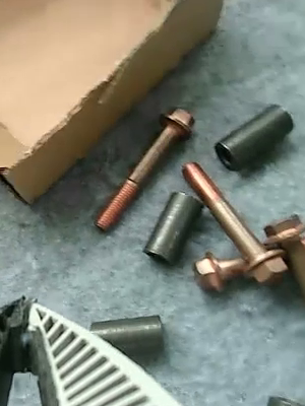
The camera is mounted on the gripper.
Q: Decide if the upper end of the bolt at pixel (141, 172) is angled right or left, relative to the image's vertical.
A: Right
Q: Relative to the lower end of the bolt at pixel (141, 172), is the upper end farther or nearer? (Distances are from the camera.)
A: Farther
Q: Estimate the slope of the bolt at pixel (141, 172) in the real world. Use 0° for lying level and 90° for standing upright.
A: 5 degrees
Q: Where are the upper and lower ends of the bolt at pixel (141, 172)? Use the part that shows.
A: (186, 110) and (100, 229)
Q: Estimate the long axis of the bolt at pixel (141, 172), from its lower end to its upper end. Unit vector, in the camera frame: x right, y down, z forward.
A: (0.57, -0.80, 0.19)
